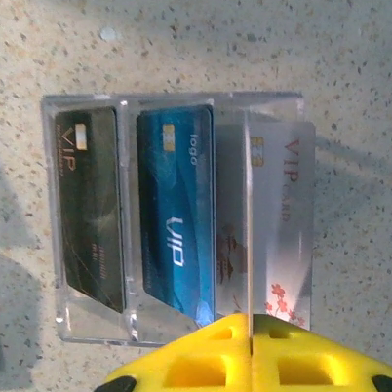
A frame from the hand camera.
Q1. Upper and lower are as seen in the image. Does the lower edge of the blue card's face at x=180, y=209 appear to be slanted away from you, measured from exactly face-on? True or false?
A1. true

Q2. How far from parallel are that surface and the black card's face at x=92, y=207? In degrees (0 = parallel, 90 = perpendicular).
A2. 5°

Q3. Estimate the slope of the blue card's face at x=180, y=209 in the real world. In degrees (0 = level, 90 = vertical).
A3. 43°

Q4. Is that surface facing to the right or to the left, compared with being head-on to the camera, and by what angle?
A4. 48° to the left

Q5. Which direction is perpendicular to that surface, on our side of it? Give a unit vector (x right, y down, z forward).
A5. [-0.71, 0.10, -0.69]

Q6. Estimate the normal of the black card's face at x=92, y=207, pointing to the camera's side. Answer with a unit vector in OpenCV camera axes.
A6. [-0.65, 0.15, -0.74]

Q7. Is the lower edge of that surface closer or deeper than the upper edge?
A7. deeper

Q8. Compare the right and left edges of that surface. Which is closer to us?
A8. the right edge

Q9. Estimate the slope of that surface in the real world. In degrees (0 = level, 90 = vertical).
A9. 38°

